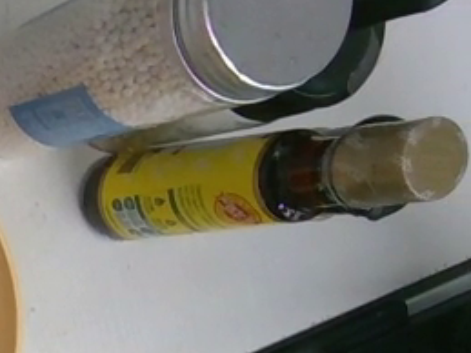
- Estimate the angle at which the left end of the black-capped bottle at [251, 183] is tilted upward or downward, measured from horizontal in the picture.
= Downward by 6 deg.
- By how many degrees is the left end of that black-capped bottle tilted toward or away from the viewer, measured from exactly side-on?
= Away from the viewer by 40 deg.
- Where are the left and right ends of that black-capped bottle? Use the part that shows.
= [82, 202] and [466, 158]
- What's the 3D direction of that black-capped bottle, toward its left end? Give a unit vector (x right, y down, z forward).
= [-0.77, 0.06, 0.64]
